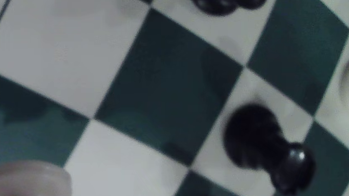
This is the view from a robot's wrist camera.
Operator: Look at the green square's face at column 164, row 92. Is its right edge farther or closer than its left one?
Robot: farther
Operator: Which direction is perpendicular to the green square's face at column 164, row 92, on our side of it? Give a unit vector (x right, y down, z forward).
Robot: x=0.32, y=0.25, z=-0.91
